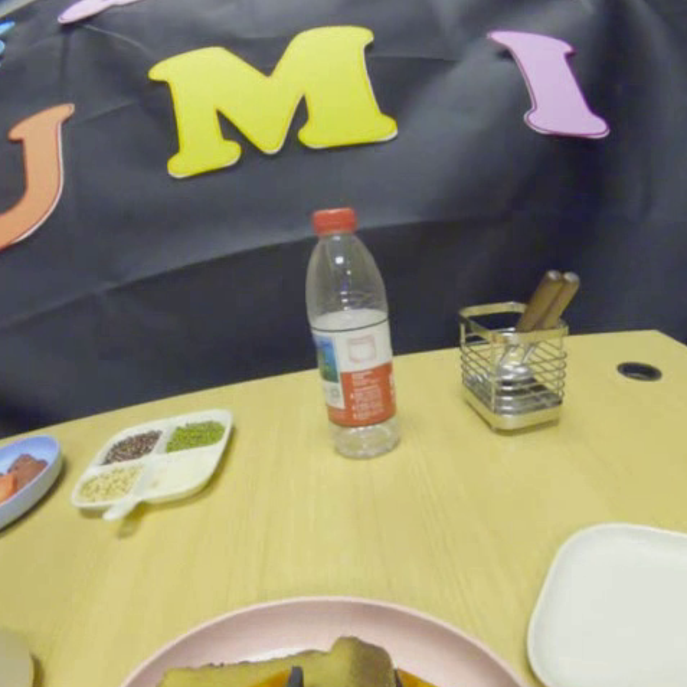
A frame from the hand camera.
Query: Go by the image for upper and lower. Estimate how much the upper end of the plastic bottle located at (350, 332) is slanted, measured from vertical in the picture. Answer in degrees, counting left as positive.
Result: 7
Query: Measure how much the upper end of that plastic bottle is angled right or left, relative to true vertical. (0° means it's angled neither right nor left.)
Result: 3 degrees right
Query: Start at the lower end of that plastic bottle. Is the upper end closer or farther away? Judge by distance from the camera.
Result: closer
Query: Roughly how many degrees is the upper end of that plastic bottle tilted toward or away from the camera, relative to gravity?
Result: 5 degrees away
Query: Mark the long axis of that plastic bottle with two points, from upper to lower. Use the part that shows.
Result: (335, 208) and (366, 457)
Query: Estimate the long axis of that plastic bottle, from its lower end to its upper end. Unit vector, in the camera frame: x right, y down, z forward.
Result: x=-0.11, y=-0.98, z=-0.18
